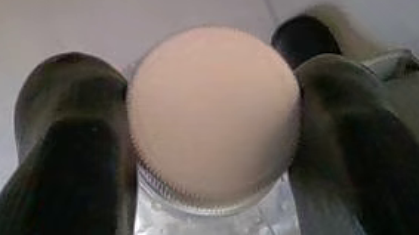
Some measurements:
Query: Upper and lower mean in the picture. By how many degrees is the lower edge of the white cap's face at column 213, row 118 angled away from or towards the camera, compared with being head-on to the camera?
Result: towards the camera by 10 degrees
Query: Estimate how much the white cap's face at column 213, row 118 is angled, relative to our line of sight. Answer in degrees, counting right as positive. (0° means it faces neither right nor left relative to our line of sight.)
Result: 2
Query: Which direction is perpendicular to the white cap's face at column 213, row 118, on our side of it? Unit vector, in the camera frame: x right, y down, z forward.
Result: (0.03, -0.17, -0.98)
